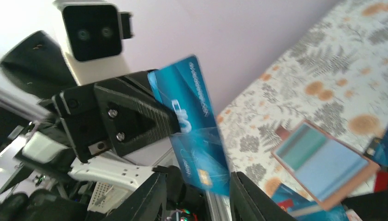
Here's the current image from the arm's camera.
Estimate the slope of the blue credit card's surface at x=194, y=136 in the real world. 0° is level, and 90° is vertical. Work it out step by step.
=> Normal (right, down, forward): (-0.69, 0.32, -0.65)
Up: (-0.71, -0.56, -0.42)
Result: 54°
